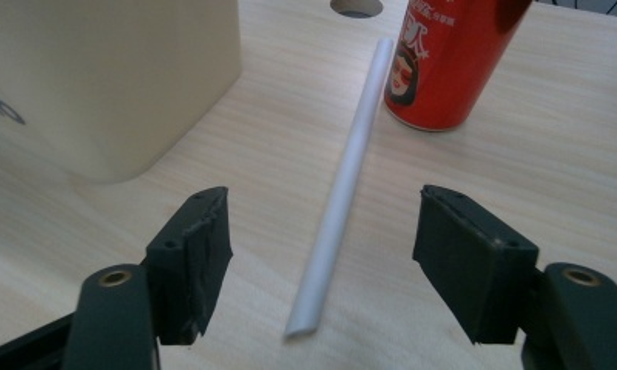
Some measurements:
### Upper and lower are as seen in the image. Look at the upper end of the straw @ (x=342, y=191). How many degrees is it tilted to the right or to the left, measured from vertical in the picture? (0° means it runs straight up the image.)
To the right by 16 degrees

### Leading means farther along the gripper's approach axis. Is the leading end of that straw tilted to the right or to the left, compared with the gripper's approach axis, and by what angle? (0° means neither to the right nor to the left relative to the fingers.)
To the right by 22 degrees

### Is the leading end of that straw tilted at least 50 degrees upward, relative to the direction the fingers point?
No

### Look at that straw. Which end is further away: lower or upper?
The upper end

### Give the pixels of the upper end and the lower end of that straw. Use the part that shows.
(x=387, y=37) and (x=298, y=342)

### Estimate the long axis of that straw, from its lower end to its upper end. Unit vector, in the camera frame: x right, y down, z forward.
[0.28, -0.77, 0.57]

